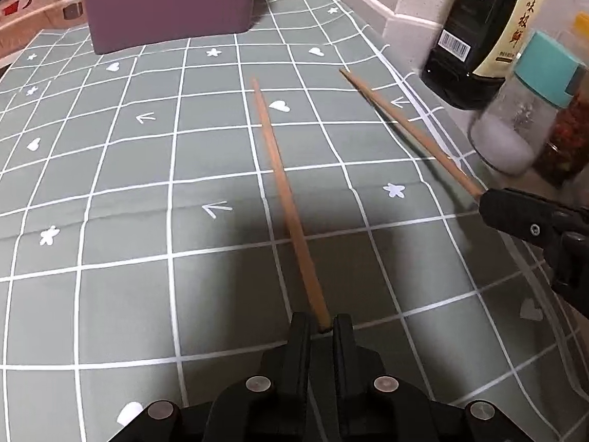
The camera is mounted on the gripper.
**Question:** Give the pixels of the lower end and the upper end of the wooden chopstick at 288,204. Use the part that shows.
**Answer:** 325,329 and 253,78

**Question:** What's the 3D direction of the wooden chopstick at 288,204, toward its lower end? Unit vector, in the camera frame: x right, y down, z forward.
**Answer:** (0.23, 0.80, -0.56)

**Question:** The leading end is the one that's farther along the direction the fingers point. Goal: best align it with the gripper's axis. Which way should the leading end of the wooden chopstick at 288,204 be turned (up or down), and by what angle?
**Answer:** turn it 44 degrees down

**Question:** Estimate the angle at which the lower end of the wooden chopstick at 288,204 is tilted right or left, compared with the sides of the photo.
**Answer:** 16 degrees right

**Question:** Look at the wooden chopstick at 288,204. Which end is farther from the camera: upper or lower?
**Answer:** the upper end

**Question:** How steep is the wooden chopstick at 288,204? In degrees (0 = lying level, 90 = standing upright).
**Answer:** 0 degrees

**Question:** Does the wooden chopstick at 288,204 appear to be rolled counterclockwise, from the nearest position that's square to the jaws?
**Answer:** yes

